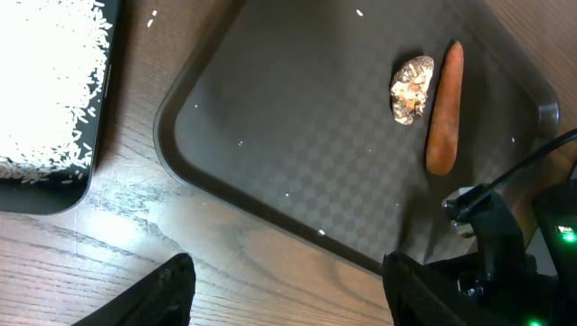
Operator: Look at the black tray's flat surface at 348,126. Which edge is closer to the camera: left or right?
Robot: left
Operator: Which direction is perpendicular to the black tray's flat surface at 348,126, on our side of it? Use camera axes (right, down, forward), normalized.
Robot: (0.31, 0.20, -0.93)
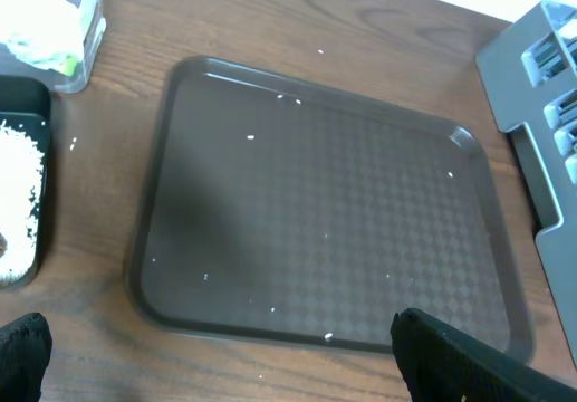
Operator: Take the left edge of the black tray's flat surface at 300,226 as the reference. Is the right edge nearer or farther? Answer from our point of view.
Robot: farther
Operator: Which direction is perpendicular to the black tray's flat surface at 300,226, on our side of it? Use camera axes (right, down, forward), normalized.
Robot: (0.39, -0.40, -0.83)
